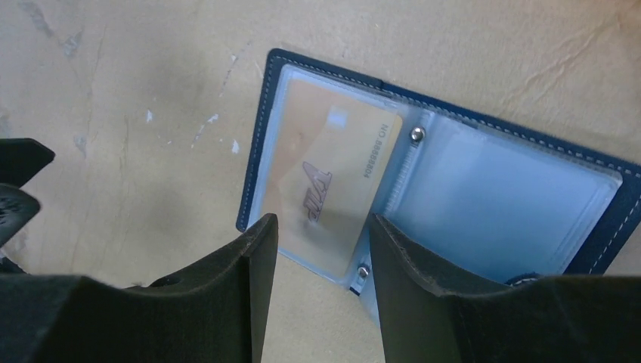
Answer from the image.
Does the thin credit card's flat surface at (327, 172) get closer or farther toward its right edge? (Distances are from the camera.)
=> Closer.
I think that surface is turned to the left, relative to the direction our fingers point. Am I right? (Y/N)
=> Y
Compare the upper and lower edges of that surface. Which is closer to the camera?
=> Upper.
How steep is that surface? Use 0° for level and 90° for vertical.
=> 2°.
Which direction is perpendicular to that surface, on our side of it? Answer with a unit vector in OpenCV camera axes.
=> x=-0.47, y=0.22, z=-0.86
